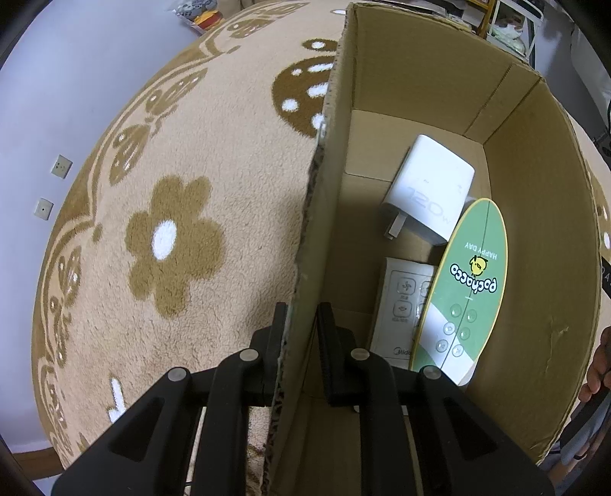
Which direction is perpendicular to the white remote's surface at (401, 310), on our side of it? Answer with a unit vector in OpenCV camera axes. [-0.20, -0.17, -0.97]
